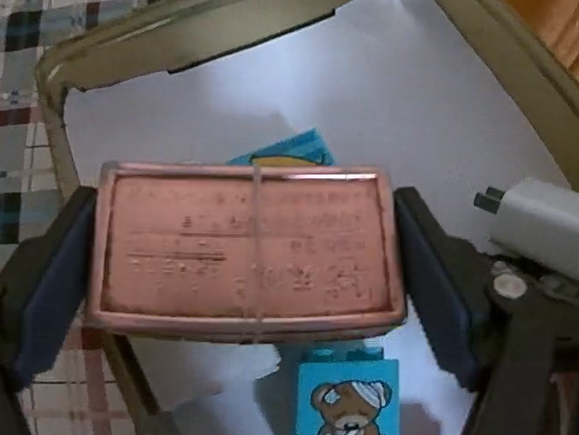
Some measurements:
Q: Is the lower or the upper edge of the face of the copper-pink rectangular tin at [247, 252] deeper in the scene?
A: the upper edge
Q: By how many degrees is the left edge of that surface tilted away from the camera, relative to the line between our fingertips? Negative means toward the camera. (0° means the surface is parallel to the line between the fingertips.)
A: -2
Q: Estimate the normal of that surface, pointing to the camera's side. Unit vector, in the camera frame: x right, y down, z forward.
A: [0.13, -0.30, -0.94]
